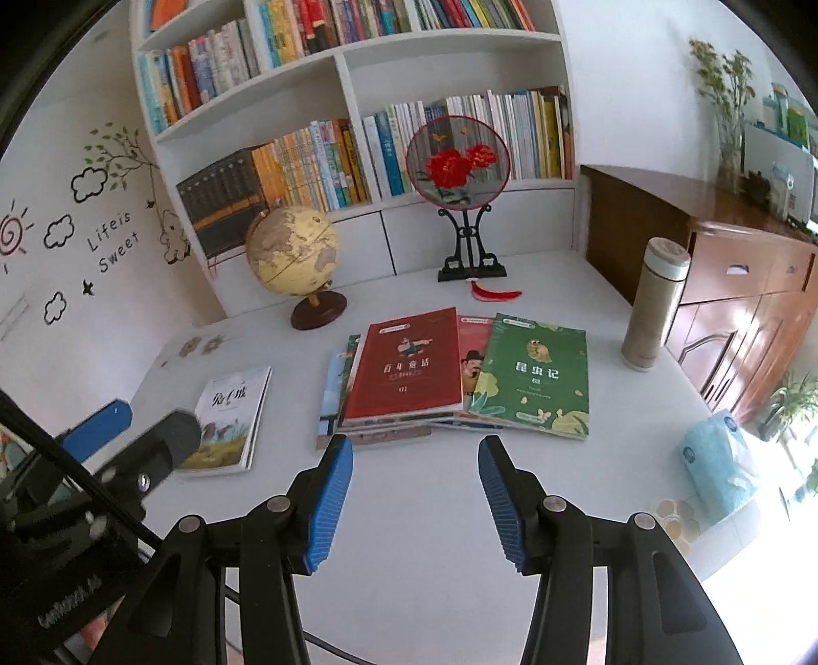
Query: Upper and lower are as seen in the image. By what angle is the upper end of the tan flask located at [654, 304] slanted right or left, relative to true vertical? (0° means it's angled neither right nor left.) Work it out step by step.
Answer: Ends: upper [667, 238]; lower [635, 369]
Axis, lower to upper (right, down, forward): (-0.22, -0.78, -0.58)
Up: (-0.19, -0.77, -0.61)
Result: 2° left
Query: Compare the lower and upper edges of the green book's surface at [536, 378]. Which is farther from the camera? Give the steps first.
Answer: Normal (right, down, forward): (-0.09, -0.77, -0.63)
Result: the upper edge
